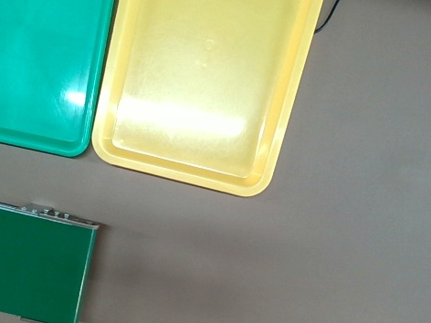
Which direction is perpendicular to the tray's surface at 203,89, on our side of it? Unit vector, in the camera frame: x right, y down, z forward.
(0.11, 0.00, -0.99)

